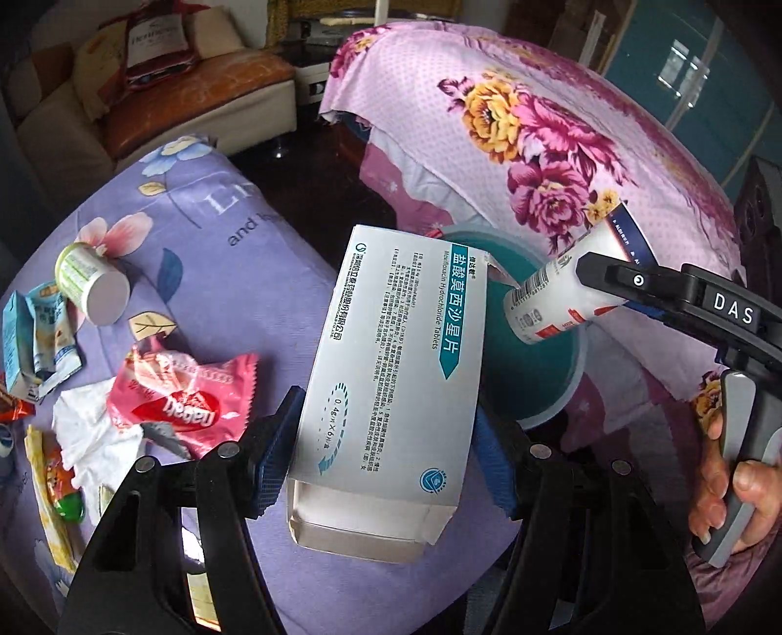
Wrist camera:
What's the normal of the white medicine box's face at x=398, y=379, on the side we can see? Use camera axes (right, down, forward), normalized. x=0.07, y=-0.39, z=-0.92
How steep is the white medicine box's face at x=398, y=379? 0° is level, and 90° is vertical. 4 deg
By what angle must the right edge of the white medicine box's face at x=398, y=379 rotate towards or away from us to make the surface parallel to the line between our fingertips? Turn it 2 deg towards us
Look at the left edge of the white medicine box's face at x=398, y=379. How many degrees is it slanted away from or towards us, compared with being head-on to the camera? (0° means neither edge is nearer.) 5 deg towards
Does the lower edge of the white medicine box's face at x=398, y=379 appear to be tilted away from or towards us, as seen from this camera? Towards
